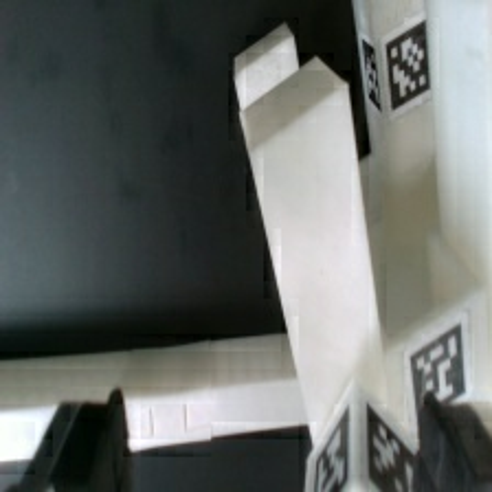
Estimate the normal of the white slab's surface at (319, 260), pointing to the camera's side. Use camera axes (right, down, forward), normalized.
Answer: [0.10, 0.41, -0.91]
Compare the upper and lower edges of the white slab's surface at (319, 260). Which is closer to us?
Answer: Upper.
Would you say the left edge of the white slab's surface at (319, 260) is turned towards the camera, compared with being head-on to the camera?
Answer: Yes.
